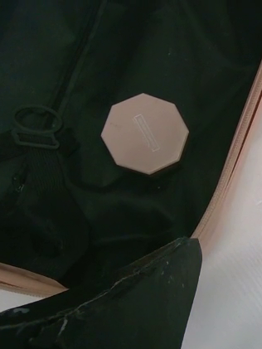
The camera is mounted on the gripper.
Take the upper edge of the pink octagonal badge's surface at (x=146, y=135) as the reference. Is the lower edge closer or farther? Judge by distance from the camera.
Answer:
closer
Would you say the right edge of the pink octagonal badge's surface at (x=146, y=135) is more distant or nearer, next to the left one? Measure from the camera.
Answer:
nearer
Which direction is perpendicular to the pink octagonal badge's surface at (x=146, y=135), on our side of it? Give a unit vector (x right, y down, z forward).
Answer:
x=-0.22, y=-0.13, z=-0.97
